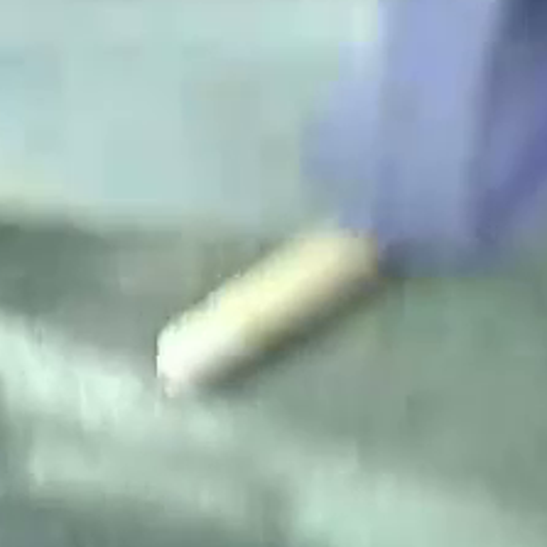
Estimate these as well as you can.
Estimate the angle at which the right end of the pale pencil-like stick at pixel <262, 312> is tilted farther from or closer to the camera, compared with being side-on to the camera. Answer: 36° farther.
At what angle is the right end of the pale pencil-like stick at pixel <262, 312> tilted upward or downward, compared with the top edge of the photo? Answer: 32° up.
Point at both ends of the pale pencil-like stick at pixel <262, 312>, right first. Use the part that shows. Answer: <374, 241> and <159, 377>
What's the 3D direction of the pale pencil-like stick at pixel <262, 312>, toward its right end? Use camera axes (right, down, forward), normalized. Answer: [0.67, -0.44, 0.60]
